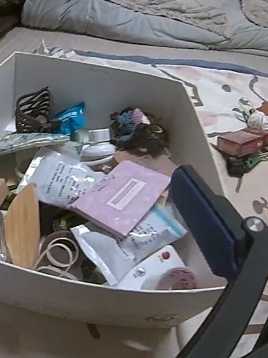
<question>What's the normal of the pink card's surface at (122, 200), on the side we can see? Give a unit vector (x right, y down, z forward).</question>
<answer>x=0.05, y=-0.76, z=-0.65</answer>
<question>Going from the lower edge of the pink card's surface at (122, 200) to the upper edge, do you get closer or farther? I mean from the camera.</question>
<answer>Farther</answer>
